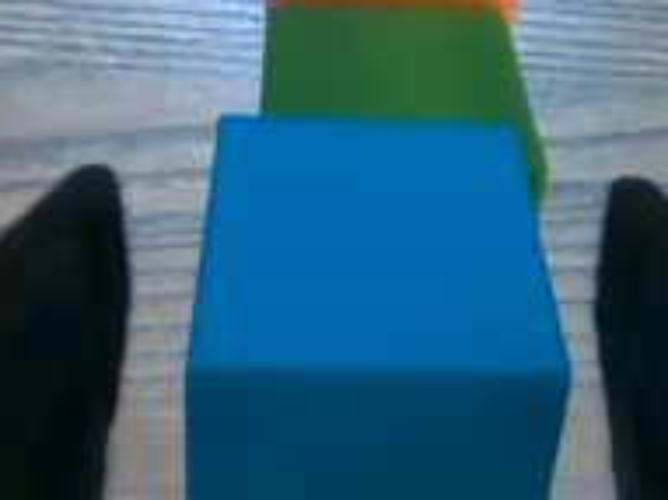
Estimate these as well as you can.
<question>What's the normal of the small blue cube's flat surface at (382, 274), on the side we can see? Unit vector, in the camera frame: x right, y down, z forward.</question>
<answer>(0.04, -0.66, -0.75)</answer>
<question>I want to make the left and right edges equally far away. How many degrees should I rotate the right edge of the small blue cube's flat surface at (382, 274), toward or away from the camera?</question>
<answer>Turn it 5 degrees toward the camera</answer>
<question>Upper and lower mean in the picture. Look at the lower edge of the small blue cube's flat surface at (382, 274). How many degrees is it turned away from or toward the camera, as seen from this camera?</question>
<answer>40 degrees toward</answer>
